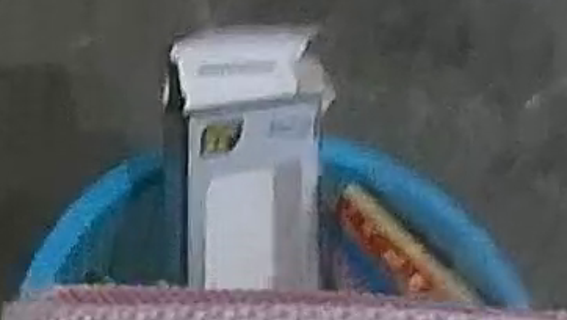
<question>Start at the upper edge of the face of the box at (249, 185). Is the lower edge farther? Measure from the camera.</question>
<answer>yes</answer>
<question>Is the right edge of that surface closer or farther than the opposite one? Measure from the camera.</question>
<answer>farther</answer>
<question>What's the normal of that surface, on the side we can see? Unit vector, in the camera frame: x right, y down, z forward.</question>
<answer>(0.71, 0.10, -0.70)</answer>
